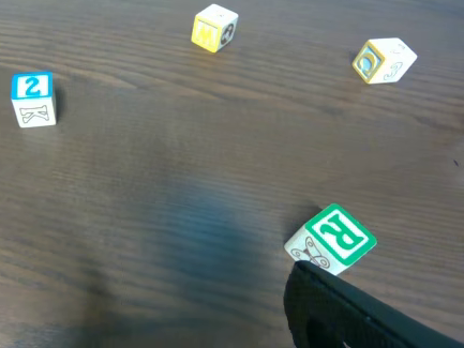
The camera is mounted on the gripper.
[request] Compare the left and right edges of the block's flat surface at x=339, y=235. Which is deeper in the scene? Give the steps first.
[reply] Normal (right, down, forward): x=0.24, y=-0.56, z=-0.80
Result: The right edge
